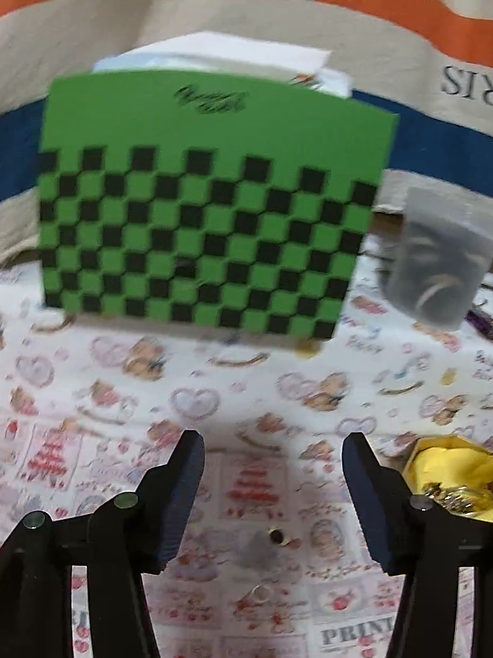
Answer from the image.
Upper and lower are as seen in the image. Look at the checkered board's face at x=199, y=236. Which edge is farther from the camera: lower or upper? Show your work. Normal (right, down, forward): [0.03, 0.51, -0.86]
Result: lower
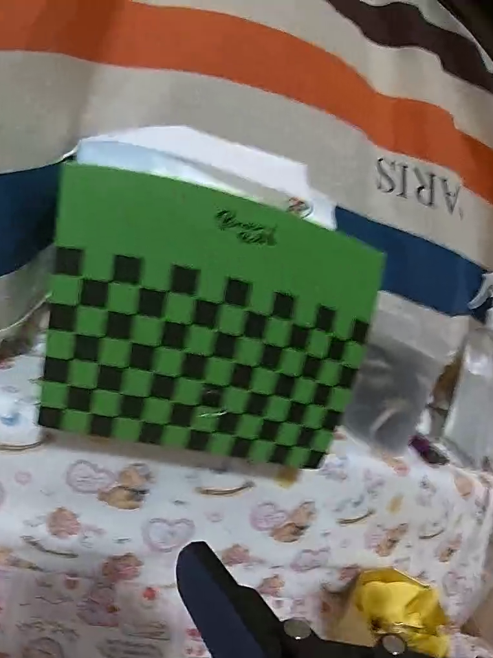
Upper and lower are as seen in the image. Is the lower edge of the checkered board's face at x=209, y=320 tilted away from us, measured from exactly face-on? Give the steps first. Normal (right, down, forward): [0.35, 0.24, -0.91]
Result: yep
